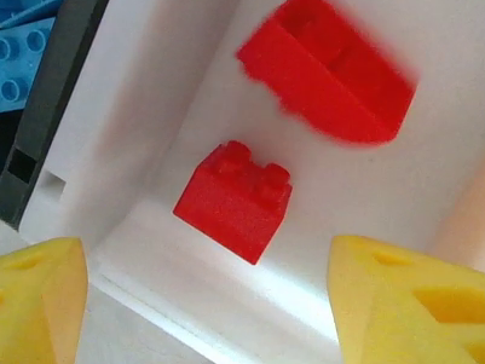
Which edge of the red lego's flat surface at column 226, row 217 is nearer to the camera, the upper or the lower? upper
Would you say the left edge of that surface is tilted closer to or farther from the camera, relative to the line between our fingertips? farther
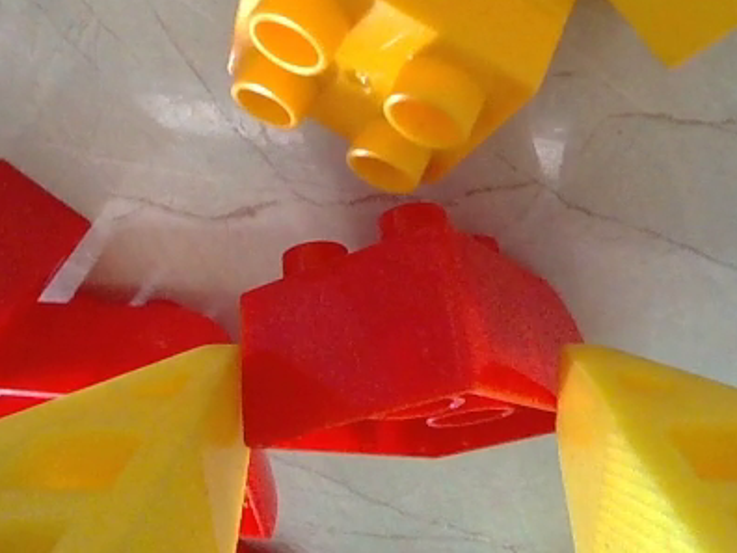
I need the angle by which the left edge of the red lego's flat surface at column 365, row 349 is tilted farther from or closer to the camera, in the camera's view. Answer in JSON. {"direction": "farther", "degrees": 23}
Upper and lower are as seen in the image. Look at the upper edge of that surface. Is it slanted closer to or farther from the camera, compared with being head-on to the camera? farther
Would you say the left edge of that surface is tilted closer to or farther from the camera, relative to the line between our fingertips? farther
